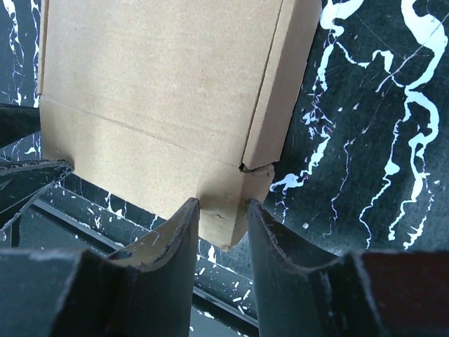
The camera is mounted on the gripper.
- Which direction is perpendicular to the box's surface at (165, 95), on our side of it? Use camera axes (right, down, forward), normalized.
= x=-0.47, y=0.14, z=-0.87
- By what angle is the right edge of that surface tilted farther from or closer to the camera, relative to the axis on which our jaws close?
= closer to the camera by 28 deg
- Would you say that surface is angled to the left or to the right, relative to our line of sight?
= to the left
